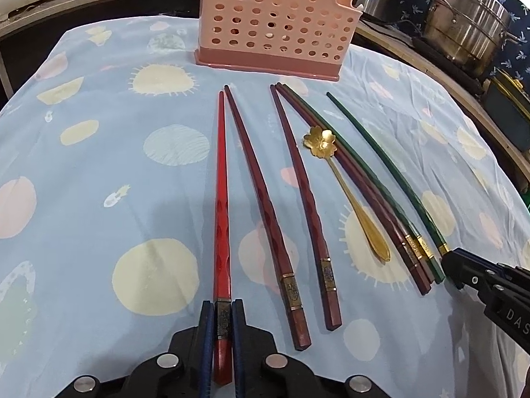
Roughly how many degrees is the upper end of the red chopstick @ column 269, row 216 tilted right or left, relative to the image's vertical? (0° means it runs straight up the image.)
16 degrees left
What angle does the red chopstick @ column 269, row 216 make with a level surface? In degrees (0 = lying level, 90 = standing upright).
1 degree
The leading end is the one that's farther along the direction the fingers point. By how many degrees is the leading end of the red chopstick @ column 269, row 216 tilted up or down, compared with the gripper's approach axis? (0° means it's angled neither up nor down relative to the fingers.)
44 degrees up
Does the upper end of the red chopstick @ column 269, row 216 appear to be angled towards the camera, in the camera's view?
nope
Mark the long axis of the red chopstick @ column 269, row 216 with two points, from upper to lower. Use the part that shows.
column 225, row 85 and column 303, row 350
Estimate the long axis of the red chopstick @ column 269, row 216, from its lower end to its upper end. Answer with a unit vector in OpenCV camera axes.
[-0.23, -0.78, 0.59]
